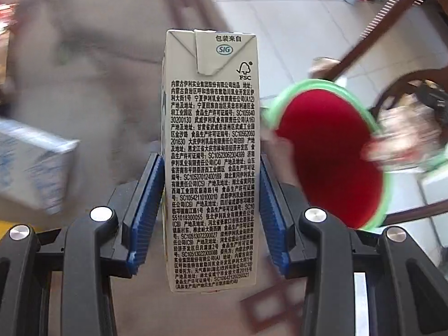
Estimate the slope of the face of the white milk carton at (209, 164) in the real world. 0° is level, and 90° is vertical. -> 22 degrees.
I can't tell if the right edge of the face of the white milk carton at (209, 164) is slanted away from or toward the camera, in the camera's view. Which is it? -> Away.
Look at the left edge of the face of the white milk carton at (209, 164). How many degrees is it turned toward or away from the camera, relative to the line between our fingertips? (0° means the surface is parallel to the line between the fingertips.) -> 9 degrees toward.
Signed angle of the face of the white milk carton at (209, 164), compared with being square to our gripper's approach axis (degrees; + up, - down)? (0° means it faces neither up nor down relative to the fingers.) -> 21
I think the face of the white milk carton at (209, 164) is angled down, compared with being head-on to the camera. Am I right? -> Yes.
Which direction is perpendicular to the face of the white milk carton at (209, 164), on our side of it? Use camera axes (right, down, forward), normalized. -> (0.23, 0.15, -0.96)
